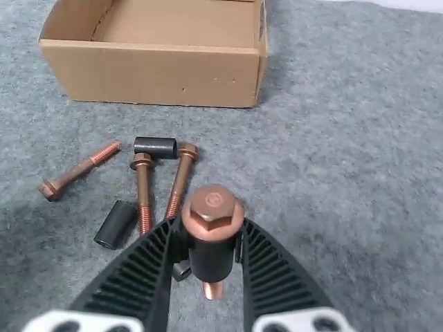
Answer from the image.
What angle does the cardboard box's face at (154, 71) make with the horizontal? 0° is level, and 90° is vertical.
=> 89 deg
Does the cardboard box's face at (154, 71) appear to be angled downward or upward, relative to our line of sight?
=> Down
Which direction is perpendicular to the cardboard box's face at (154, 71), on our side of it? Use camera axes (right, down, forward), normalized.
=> x=-0.05, y=0.85, z=-0.52
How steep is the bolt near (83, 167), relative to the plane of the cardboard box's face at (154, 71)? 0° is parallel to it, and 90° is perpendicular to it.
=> 51 deg
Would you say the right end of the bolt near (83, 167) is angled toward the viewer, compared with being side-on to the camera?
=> No
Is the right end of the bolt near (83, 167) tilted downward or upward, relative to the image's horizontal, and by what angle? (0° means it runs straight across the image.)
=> 34 deg up
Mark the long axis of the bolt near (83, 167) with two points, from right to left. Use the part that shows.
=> (120, 143) and (43, 195)
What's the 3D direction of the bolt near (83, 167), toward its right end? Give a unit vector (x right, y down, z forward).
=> x=0.66, y=-0.59, z=0.46
